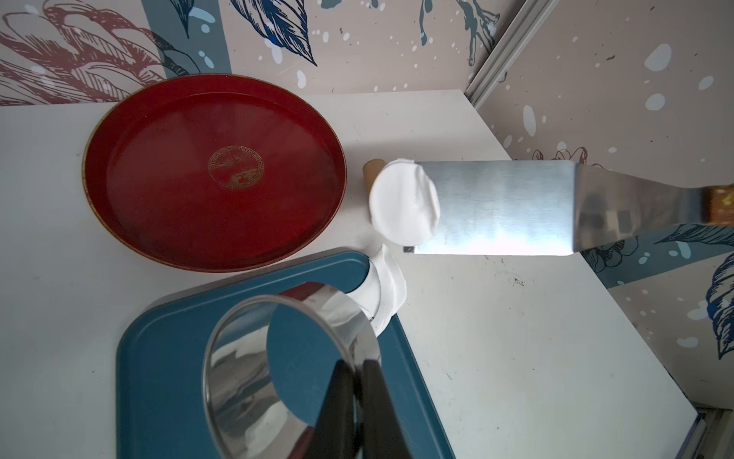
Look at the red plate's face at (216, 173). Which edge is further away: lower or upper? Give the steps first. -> Normal (right, down, forward): (0.30, -0.45, -0.84)
Result: upper
